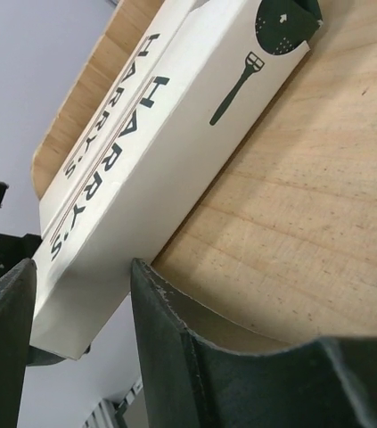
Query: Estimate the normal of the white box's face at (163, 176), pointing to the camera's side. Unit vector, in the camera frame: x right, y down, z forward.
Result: x=0.40, y=0.37, z=-0.83
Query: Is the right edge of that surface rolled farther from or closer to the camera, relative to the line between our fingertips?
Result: farther
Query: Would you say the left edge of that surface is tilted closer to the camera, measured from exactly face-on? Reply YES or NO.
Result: YES
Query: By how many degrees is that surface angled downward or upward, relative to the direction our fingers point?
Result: 27 degrees up
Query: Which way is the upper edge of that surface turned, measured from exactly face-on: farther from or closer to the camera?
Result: closer
